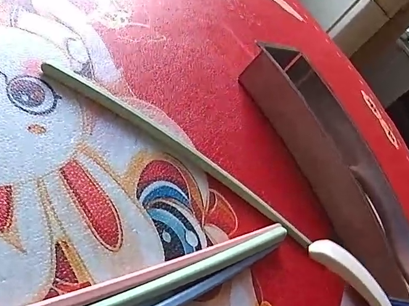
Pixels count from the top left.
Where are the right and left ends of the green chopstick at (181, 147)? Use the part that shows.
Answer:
(308, 246) and (42, 63)
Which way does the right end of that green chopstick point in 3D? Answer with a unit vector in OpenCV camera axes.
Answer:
x=0.78, y=0.54, z=0.31
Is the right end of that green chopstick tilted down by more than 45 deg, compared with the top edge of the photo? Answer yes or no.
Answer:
No
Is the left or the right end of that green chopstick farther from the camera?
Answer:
The right end
